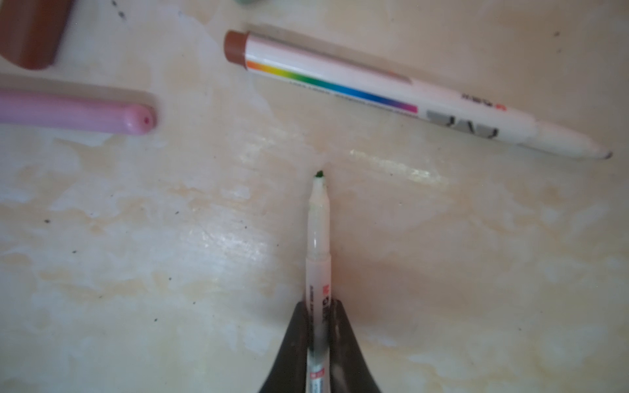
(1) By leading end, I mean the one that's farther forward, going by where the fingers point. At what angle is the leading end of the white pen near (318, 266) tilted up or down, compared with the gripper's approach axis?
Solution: Up by 68°
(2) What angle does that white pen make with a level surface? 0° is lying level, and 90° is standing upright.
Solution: 8°
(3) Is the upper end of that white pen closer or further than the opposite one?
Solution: Closer
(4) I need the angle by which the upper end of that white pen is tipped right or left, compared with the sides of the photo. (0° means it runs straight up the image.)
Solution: 0°
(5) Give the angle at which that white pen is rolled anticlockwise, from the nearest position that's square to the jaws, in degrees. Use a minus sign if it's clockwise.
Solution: 0
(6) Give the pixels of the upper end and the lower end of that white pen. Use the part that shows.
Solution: (318, 171) and (318, 392)
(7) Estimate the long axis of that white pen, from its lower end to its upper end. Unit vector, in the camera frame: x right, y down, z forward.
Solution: (0.00, -0.99, -0.12)
